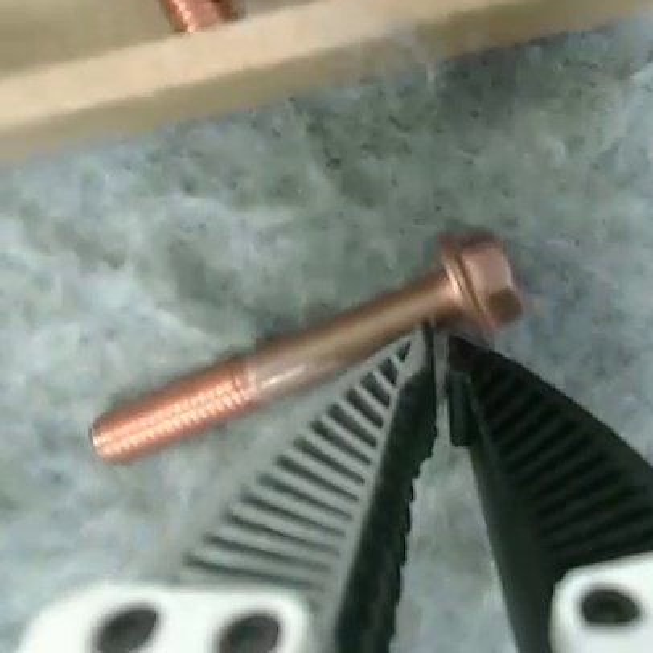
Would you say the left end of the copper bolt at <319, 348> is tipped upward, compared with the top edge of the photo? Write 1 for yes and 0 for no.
0
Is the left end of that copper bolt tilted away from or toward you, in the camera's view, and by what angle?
15° away from me
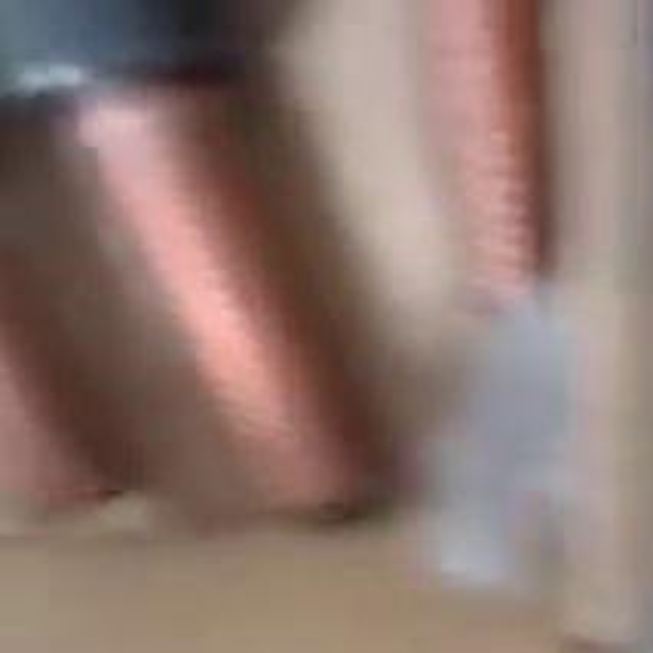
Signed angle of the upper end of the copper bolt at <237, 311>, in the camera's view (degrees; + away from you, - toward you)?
1
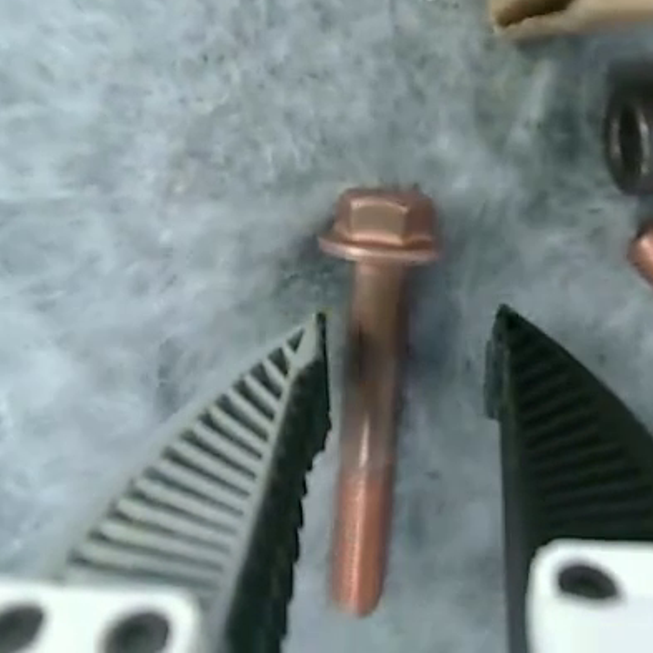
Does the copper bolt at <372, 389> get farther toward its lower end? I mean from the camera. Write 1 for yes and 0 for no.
1
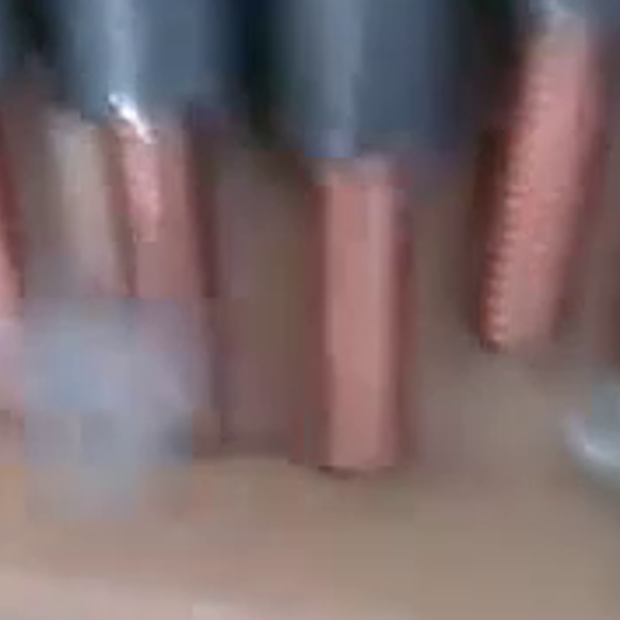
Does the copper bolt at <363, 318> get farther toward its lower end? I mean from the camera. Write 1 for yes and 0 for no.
1
